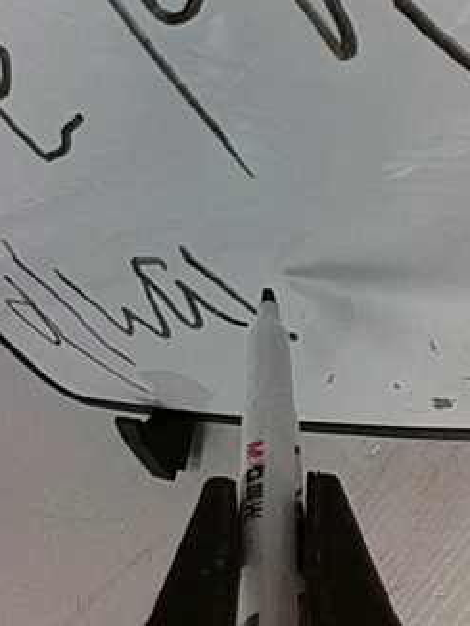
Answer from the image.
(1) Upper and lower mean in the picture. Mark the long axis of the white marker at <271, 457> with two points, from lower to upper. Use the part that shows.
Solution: <274, 625> and <268, 288>
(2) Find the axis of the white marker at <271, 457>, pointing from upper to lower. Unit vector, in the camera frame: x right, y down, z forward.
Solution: [-0.04, 0.54, -0.84]
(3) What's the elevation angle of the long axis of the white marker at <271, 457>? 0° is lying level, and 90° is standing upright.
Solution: 30°.
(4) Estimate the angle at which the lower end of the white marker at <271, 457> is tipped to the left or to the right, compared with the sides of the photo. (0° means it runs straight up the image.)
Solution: Right by 1°.
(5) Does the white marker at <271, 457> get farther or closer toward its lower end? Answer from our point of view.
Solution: Closer.
